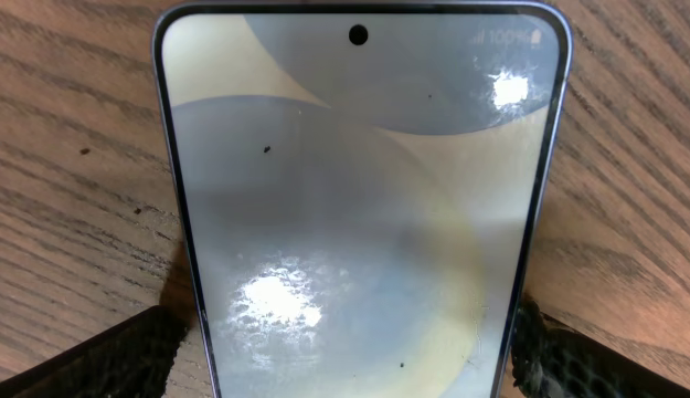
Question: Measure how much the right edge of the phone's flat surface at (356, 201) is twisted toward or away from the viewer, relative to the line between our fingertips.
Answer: 0 degrees

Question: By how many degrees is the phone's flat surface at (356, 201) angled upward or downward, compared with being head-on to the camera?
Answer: 21 degrees down

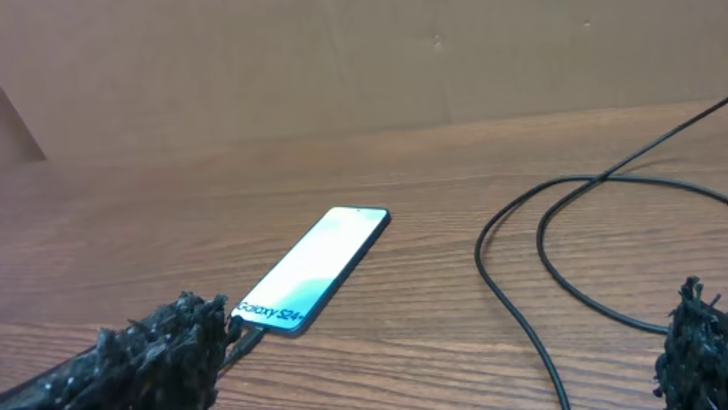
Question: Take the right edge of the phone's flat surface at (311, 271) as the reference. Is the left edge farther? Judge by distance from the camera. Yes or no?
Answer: yes

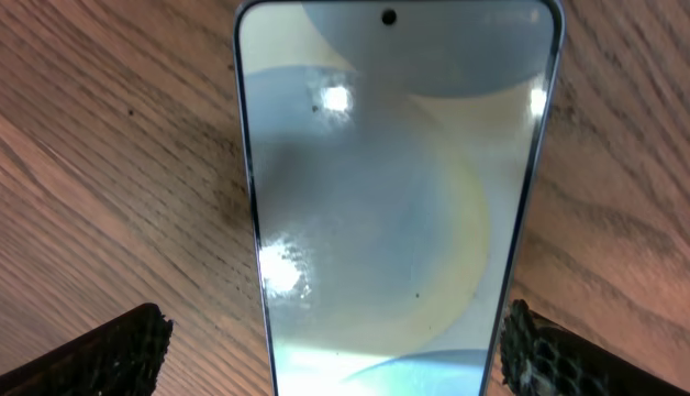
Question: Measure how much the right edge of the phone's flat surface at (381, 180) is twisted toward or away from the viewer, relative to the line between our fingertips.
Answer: 8 degrees toward

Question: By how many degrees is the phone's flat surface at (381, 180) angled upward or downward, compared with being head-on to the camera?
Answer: 20 degrees down

